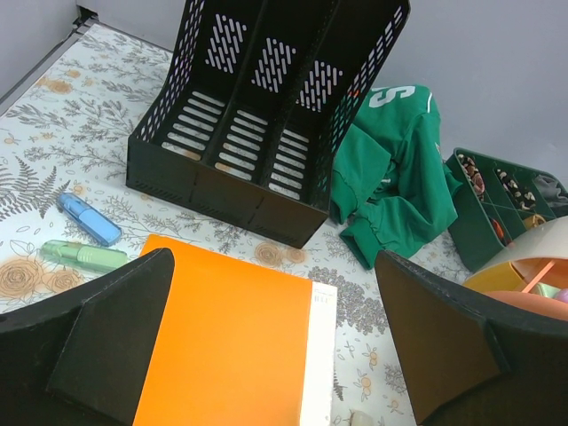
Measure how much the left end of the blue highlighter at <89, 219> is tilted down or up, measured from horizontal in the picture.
40 degrees up

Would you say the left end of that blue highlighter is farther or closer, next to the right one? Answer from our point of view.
Farther

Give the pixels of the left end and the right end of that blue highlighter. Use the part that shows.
<60, 195> and <116, 242>

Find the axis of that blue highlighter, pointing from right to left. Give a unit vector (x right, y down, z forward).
x=-0.80, y=-0.60, z=0.10

